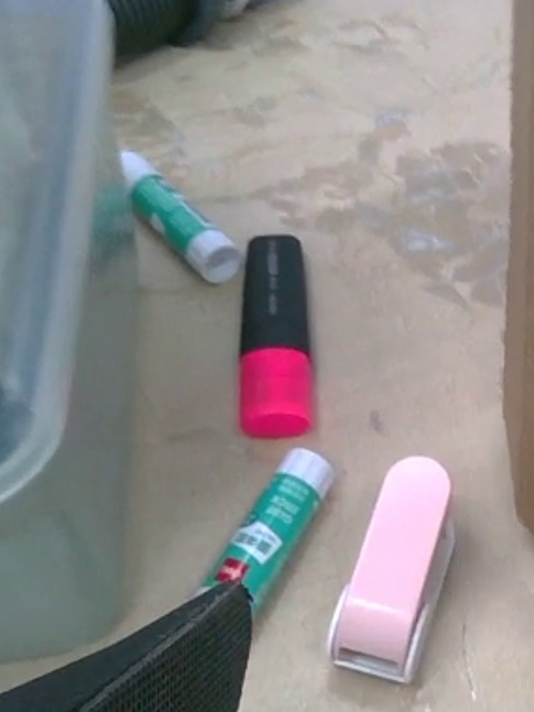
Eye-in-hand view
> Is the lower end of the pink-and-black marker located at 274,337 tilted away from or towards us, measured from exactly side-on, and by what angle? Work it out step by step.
Ends: lower 275,437; upper 273,234
Axis, upper to lower (right, down, forward): [-0.01, 0.72, -0.69]
Result: towards by 46°
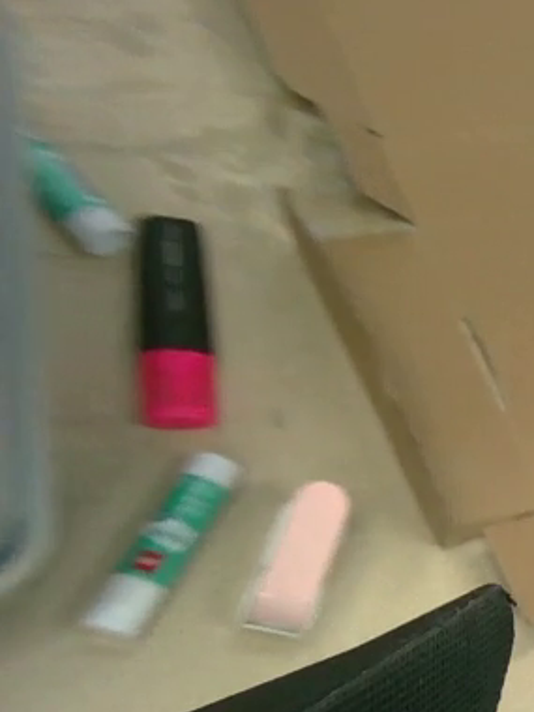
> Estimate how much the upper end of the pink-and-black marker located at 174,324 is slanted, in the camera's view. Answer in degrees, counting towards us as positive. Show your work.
Ends: upper 170,217; lower 178,428
Axis, lower to upper (right, down, forward): [-0.03, -0.89, 0.45]
Result: -29
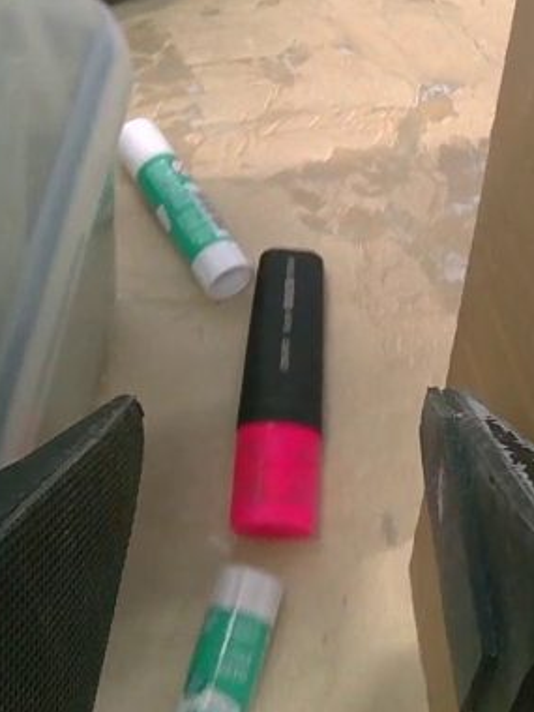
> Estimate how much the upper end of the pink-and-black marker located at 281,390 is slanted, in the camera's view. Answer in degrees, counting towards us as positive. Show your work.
Ends: upper 287,250; lower 275,537
Axis, lower to upper (right, down, forward): [0.05, -0.86, 0.51]
Result: -29
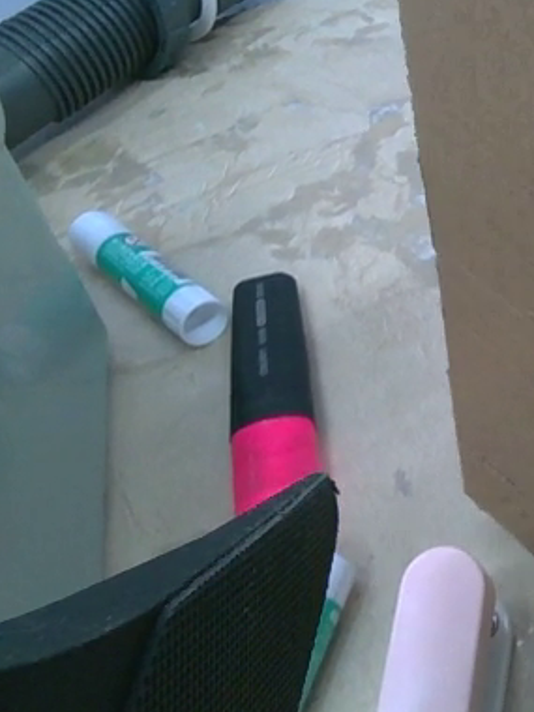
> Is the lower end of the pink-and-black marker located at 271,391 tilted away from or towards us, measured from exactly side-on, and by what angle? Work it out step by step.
Ends: lower 277,509; upper 266,274
Axis, upper to lower (right, down, forward): [0.03, 0.73, -0.69]
Result: towards by 42°
